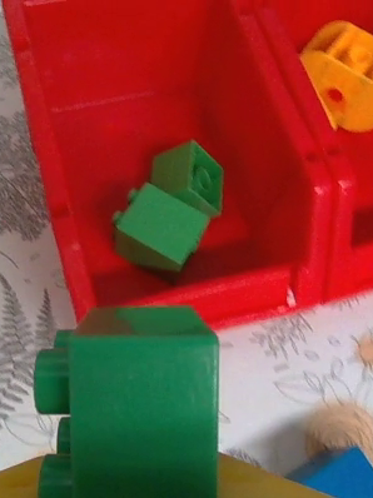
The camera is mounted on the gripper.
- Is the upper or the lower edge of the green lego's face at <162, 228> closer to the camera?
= lower
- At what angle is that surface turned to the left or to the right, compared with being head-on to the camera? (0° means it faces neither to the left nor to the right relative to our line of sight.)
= right by 6°
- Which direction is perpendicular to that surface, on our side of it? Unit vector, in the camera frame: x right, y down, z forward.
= (0.15, -0.40, -0.90)
